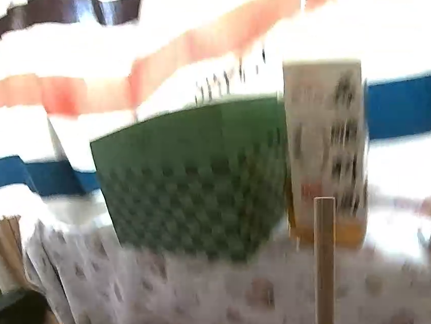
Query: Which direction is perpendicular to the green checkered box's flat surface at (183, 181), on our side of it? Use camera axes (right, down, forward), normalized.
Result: [-0.54, 0.32, -0.78]
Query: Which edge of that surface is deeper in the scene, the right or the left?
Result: left
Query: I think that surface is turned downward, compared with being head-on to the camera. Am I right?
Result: yes
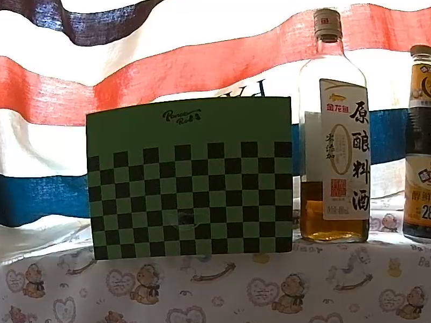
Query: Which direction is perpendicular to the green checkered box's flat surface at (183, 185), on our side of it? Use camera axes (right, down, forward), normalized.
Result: [-0.06, -0.05, -1.00]
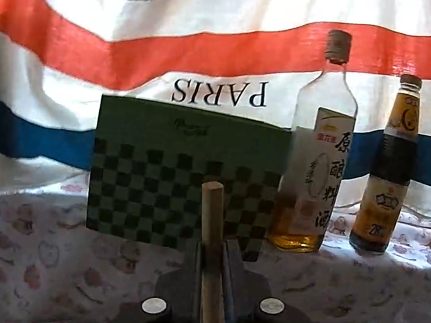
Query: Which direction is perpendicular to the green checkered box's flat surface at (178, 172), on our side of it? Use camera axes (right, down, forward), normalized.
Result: [0.03, 0.20, -0.98]
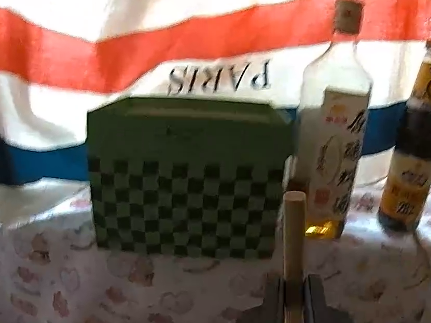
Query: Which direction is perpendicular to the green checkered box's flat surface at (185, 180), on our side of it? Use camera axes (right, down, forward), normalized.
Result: [-0.04, 0.30, -0.95]
